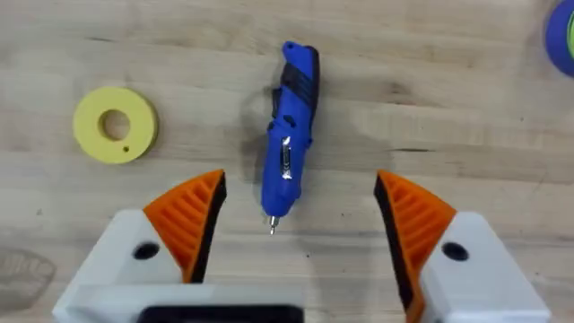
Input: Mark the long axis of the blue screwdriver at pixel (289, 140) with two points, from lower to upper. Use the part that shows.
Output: (273, 234) and (306, 44)
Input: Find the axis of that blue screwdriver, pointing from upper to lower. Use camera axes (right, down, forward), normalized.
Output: (-0.17, 0.98, 0.08)
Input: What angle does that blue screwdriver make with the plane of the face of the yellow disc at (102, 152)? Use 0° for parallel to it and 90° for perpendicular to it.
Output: 2 deg
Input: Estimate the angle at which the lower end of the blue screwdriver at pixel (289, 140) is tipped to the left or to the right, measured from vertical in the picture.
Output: to the left by 10 deg
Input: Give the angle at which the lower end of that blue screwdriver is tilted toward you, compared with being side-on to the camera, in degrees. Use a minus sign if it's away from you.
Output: -1
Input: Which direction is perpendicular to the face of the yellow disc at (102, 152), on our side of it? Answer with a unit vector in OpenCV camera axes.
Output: (0.08, 0.13, -0.99)
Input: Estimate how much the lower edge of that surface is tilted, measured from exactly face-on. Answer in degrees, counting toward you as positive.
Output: -7
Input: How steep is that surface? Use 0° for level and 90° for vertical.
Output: 1 deg
